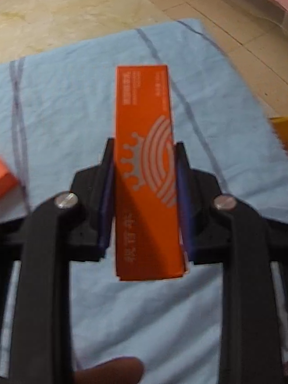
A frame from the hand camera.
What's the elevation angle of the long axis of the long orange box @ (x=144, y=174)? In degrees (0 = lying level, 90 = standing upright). 10 deg.
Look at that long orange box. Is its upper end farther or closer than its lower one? Farther.
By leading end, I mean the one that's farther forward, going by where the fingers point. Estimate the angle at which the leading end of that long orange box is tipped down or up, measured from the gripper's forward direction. 43 deg up.
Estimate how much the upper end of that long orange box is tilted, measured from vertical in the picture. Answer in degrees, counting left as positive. 2
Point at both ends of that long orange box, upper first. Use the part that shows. (x=140, y=65) and (x=148, y=281)
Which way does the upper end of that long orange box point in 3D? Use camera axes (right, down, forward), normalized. x=-0.04, y=-0.98, z=0.17
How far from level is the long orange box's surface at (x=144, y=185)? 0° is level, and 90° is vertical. 10 deg.
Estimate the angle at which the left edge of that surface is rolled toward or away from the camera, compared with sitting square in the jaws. 0 deg.
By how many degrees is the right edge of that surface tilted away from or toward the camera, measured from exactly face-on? 1 deg away from the camera.
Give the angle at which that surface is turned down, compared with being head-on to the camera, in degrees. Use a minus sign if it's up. -11
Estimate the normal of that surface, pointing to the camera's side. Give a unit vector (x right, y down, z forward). x=0.02, y=-0.17, z=-0.98
